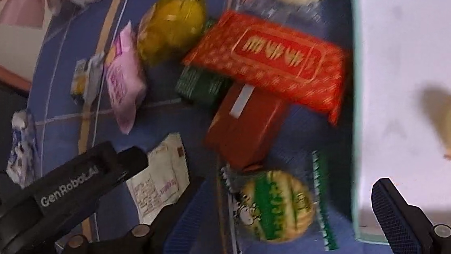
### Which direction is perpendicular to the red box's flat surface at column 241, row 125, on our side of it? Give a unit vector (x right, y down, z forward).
x=-0.47, y=-0.15, z=-0.87

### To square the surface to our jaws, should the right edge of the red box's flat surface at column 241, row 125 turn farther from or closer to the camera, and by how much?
turn it 14 degrees farther from the camera

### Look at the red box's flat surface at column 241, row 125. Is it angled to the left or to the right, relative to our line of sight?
to the left

